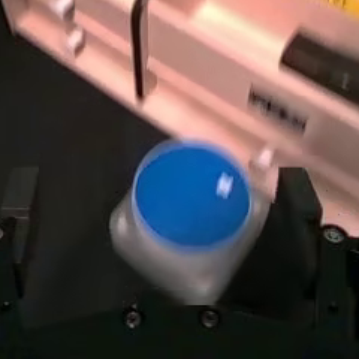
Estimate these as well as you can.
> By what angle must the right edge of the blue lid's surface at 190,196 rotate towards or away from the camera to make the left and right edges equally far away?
0 deg
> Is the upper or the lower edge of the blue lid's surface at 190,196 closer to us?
lower
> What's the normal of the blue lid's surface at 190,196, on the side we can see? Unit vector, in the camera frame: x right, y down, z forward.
x=-0.02, y=-0.46, z=-0.89
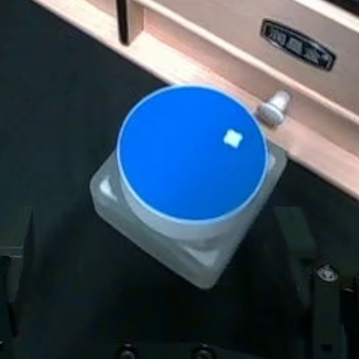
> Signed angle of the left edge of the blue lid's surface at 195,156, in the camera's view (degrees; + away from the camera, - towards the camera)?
-1
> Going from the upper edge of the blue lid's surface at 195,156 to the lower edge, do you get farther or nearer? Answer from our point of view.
nearer
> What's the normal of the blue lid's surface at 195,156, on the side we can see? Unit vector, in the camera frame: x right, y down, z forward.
x=0.00, y=-0.39, z=-0.92
